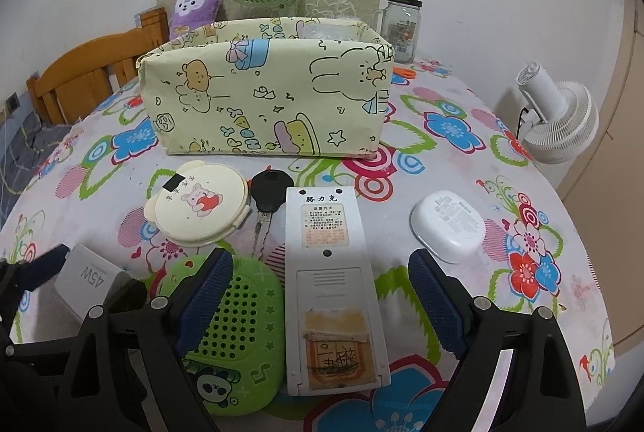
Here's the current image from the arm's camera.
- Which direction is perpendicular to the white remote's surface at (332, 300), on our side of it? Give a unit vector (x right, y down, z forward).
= x=0.02, y=-0.62, z=-0.79
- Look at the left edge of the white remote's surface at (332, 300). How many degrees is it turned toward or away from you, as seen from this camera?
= toward by 3°
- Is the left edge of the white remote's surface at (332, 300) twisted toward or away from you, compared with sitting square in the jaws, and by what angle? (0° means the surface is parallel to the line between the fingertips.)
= toward by 1°
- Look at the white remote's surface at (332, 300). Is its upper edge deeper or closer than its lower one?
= deeper
